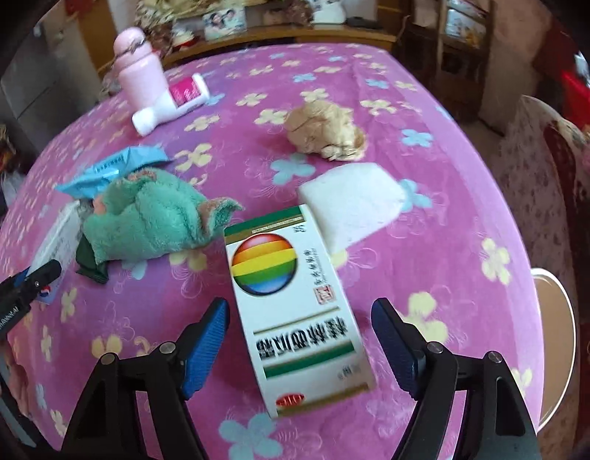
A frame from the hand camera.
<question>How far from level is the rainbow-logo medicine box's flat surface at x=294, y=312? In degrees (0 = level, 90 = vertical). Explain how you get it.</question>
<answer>Normal (right, down, forward): (-0.08, -0.51, -0.86)
Up: (-0.07, -0.52, -0.85)
Result: 1 degree</answer>
